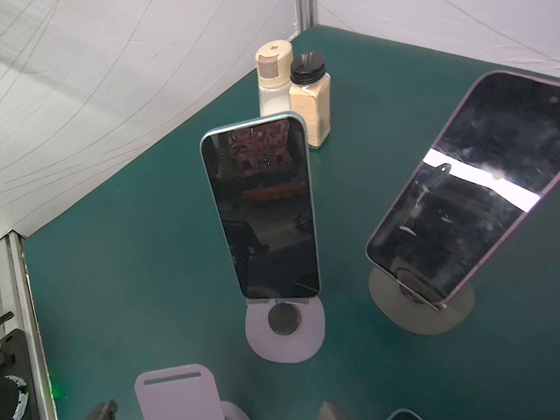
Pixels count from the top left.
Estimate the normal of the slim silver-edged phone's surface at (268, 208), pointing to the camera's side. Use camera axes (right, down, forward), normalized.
[-0.05, 0.49, -0.87]

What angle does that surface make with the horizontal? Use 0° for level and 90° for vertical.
69 degrees

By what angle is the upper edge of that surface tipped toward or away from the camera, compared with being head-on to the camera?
29 degrees toward

